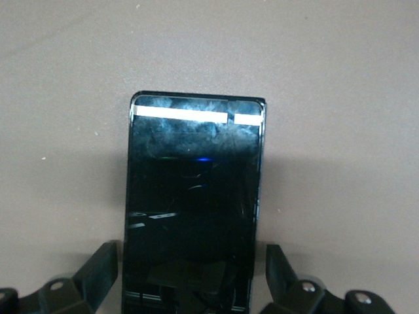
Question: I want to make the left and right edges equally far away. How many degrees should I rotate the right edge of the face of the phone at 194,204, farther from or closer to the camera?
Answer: turn it 5 degrees farther from the camera

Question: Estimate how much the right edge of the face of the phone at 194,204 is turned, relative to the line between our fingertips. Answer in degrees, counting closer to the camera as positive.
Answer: 1

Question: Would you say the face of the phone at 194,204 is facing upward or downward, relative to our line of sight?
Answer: downward

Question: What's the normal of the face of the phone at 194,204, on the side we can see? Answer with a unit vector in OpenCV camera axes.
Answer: (-0.02, 0.07, -1.00)

